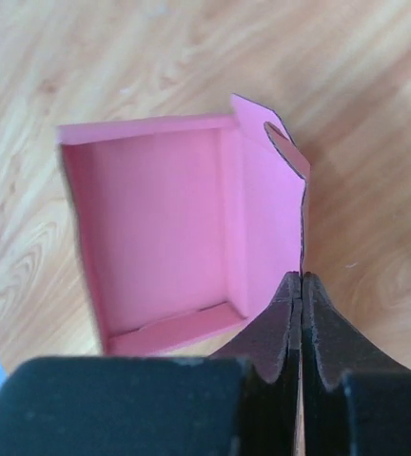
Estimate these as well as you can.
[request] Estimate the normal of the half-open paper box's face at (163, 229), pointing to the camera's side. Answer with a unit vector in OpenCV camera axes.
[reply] x=0.36, y=0.39, z=-0.85
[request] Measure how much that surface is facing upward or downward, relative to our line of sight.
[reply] 24° down
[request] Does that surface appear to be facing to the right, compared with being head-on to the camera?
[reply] yes
